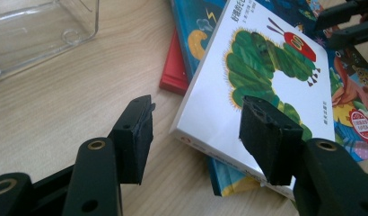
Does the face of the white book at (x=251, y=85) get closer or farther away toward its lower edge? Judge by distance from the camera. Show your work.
Normal (right, down, forward): [0.38, -0.38, -0.84]
Result: closer
